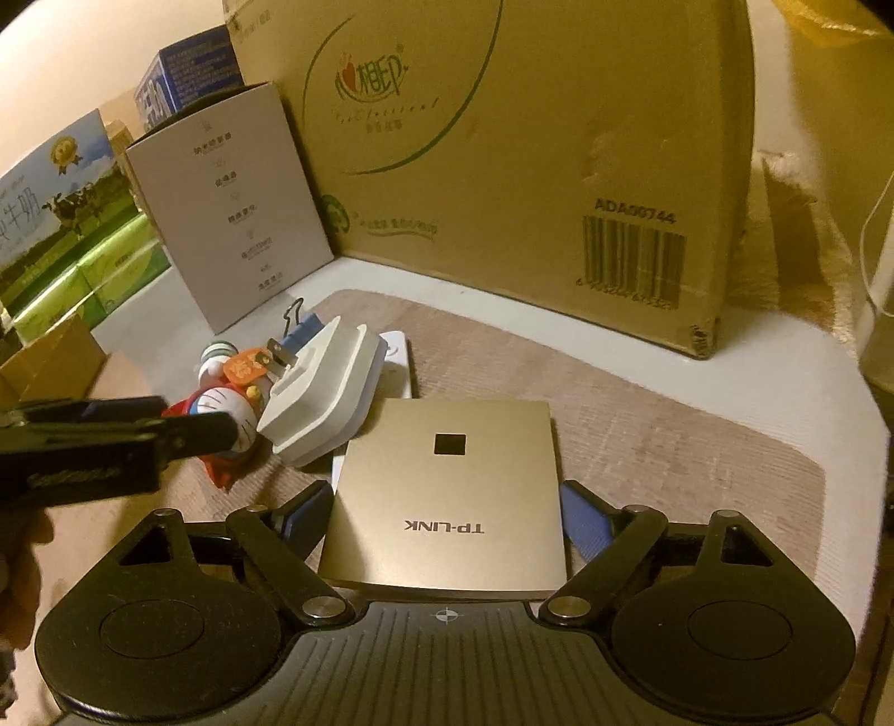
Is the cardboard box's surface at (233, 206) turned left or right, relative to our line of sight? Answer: Right.
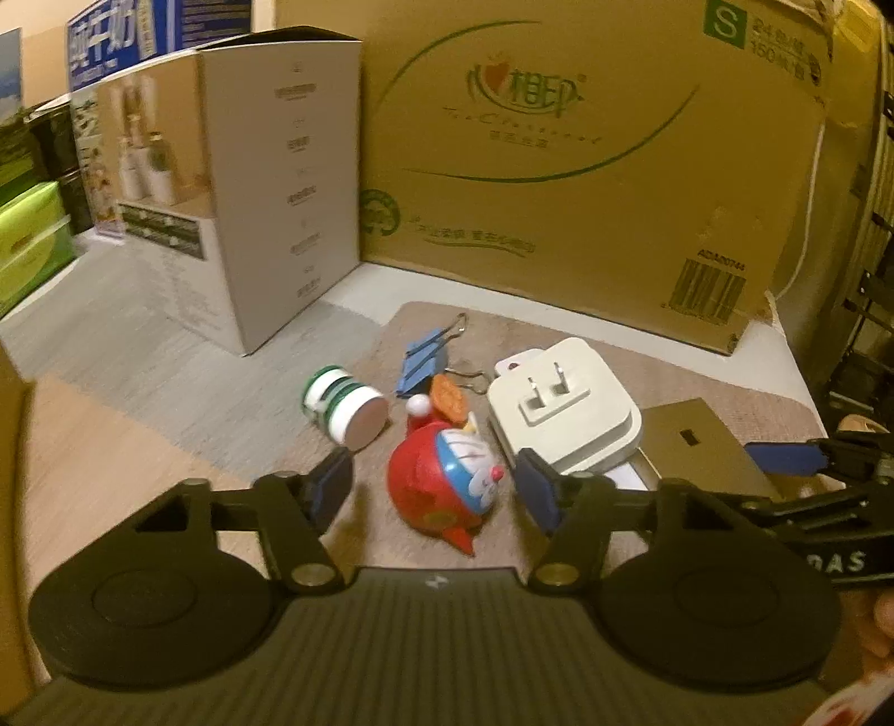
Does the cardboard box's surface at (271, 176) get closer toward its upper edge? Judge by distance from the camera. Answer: Yes.
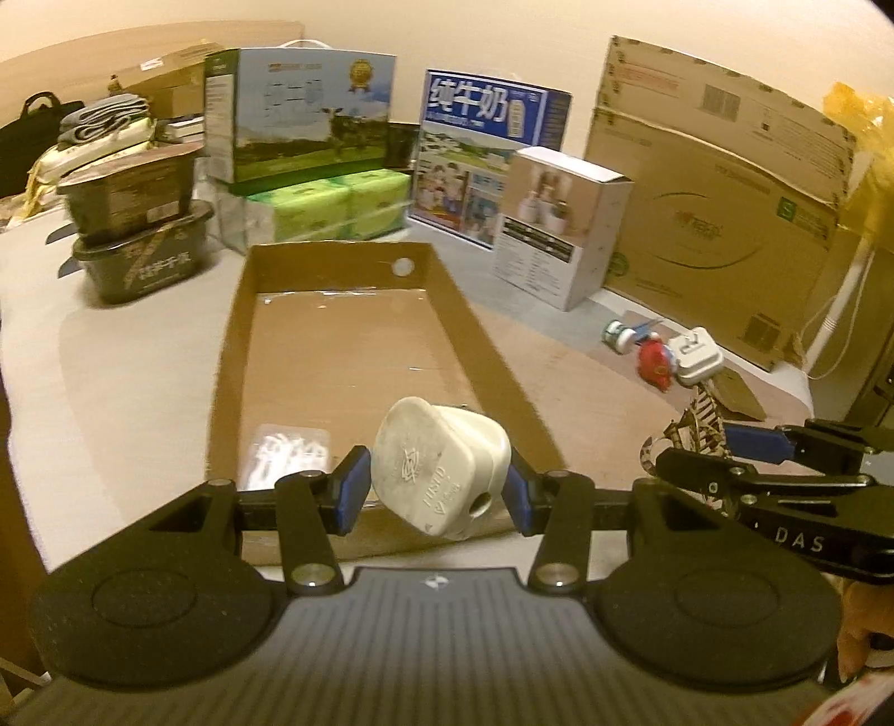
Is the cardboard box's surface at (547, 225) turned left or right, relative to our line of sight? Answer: Left.
